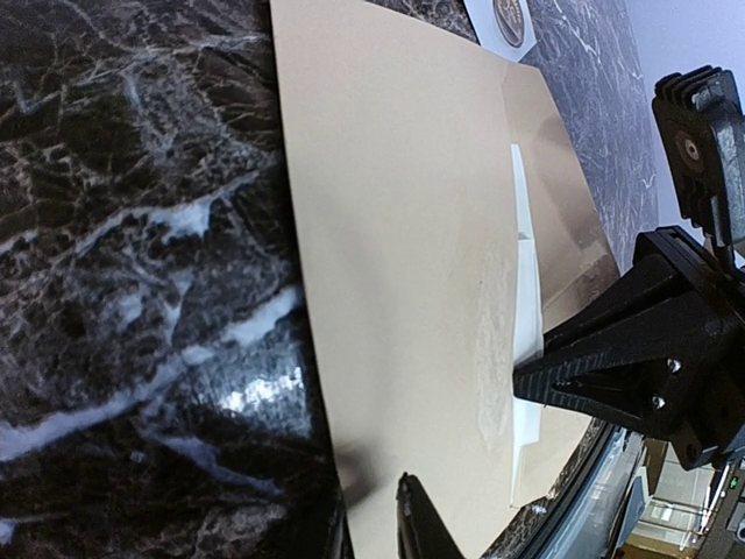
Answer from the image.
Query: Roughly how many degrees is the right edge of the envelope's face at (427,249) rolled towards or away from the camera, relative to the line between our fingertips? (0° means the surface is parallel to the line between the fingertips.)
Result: away by 41°
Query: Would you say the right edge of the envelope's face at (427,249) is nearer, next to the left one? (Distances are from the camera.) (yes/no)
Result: no
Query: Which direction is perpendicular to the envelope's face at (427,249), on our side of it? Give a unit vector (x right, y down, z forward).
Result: [0.67, 0.04, -0.74]
